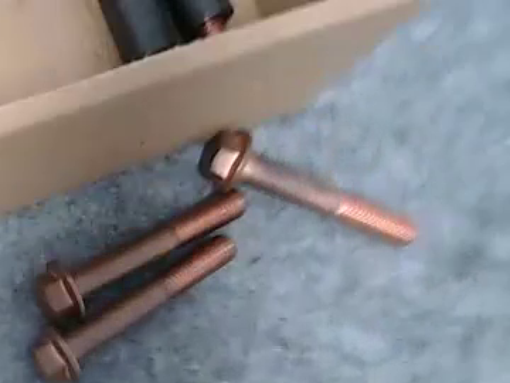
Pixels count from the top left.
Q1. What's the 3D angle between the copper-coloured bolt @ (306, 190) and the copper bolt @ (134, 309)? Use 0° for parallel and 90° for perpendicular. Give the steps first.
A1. Ends: left (204, 149); right (416, 236)
Axis, right to left (right, down, forward): x=-0.87, y=-0.39, z=-0.32
Other ends: right (234, 243); left (38, 371)
Other axis, left to right: x=0.69, y=-0.43, z=0.58
Result: 52°

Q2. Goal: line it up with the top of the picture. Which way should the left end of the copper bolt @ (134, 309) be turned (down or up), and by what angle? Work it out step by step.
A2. Ends: left (38, 371); right (234, 243)
Result: turn it up by 33°

